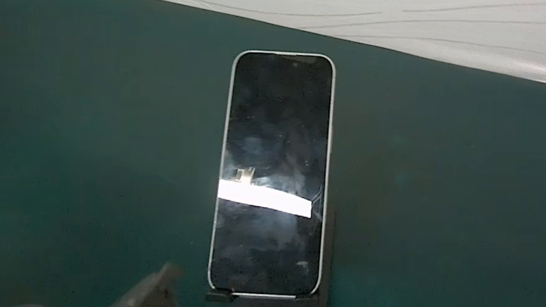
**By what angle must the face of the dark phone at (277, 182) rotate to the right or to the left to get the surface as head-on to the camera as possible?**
turn it 13° to the right

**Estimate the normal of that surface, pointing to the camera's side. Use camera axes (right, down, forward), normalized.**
(-0.23, -0.02, -0.97)

